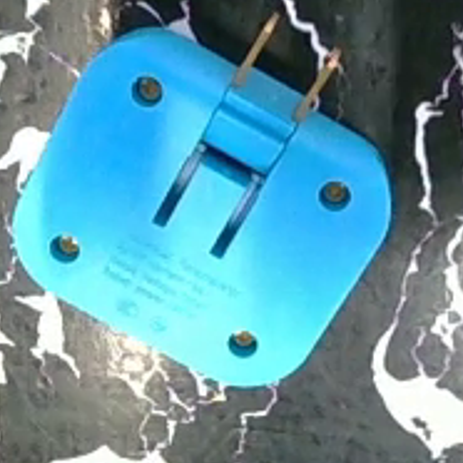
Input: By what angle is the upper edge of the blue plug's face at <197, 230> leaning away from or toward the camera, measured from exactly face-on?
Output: 19° toward
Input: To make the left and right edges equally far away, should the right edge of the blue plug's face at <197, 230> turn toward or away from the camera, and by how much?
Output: turn it 7° away from the camera
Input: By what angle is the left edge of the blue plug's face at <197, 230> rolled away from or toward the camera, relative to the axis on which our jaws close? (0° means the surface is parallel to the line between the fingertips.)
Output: 4° away
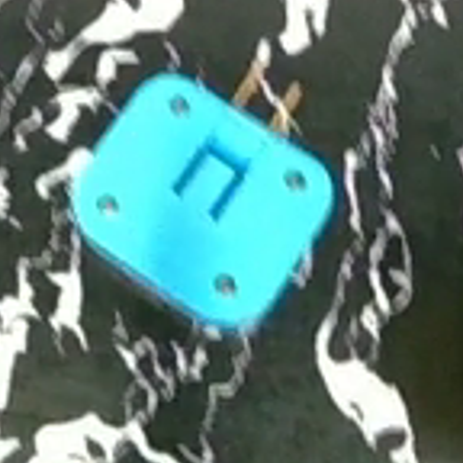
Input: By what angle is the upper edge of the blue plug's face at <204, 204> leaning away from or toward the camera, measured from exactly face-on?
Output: 15° away
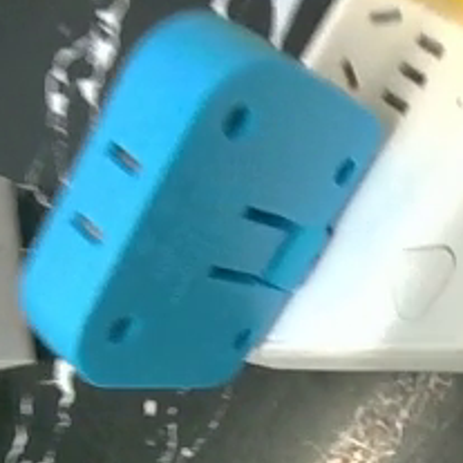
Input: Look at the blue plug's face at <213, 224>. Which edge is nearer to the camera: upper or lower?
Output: upper
